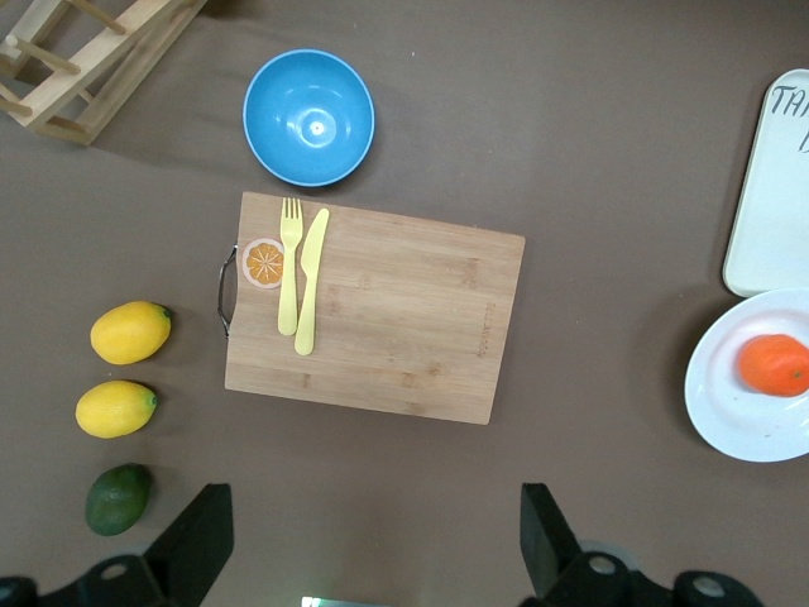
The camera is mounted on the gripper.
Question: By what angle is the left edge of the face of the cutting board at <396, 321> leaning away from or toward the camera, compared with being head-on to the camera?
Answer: 1° toward

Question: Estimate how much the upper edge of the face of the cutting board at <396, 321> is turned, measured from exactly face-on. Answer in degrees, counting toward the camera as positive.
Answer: 13

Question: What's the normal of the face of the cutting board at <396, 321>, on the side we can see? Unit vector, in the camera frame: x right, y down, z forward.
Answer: [0.03, 0.18, -0.98]

